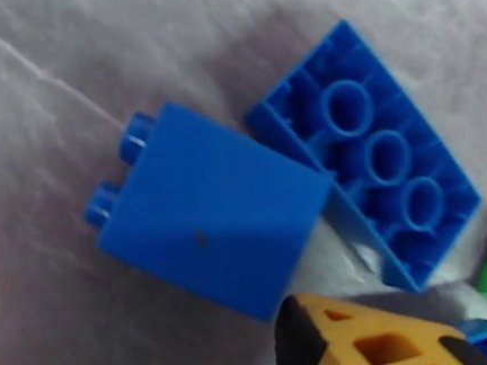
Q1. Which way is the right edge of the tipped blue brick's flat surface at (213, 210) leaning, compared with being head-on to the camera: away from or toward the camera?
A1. Away

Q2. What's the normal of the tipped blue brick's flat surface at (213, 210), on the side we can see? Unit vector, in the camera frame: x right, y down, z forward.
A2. x=0.23, y=-0.04, z=-0.97

